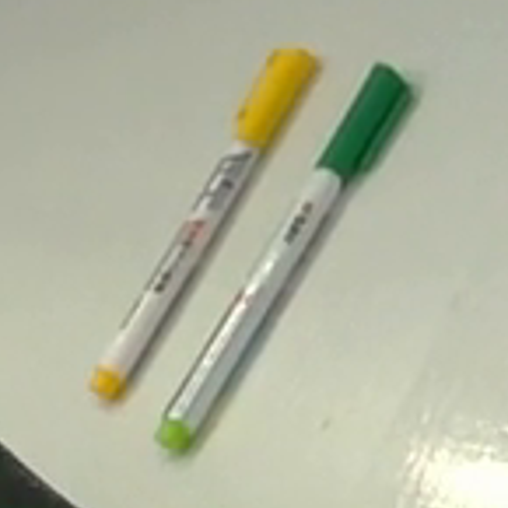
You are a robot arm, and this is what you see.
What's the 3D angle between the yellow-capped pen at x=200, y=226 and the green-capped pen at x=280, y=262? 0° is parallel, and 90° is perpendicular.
3°.
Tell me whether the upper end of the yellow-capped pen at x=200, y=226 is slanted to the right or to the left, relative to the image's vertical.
To the right.
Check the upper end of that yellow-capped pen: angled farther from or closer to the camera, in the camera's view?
Farther from the camera.
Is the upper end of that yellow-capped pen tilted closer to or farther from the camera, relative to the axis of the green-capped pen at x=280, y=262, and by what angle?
Farther from the camera by 2°.
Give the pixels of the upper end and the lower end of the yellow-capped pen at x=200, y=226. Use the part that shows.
x=301, y=50 and x=101, y=398
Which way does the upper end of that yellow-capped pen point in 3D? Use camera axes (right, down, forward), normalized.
x=0.45, y=-0.83, z=0.33
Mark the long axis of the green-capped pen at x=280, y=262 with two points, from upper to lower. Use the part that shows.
x=398, y=72 and x=165, y=447
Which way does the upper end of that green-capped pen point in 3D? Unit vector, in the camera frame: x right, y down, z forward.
x=0.50, y=-0.82, z=0.29
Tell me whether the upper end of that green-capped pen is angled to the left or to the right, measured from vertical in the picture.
To the right.
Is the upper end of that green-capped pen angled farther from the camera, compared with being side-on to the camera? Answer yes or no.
Yes.
